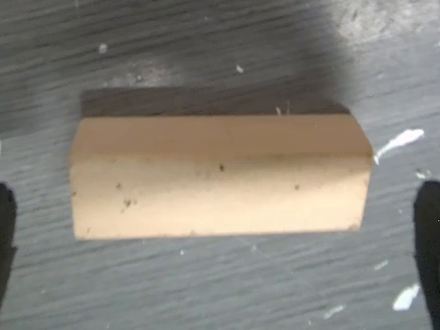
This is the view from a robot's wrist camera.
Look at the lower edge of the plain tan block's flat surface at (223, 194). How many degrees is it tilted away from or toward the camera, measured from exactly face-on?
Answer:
43° away
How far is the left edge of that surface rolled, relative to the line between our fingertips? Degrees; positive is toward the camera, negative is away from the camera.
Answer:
2
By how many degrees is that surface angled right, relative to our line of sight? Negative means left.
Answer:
7
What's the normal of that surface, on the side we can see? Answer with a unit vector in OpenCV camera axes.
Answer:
x=0.08, y=0.64, z=-0.77
